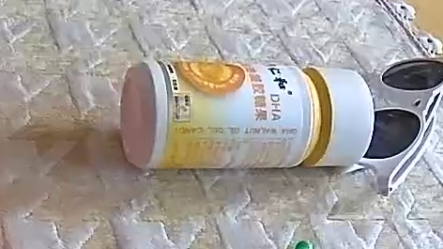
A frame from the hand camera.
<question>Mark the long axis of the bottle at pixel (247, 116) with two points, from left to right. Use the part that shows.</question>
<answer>(120, 113) and (373, 121)</answer>
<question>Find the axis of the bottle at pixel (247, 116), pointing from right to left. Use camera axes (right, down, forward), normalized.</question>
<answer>(-0.93, -0.02, -0.36)</answer>
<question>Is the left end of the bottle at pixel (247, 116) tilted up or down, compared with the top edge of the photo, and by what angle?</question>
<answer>up by 2 degrees</answer>
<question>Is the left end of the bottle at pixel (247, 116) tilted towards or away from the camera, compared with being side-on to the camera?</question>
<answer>towards</answer>
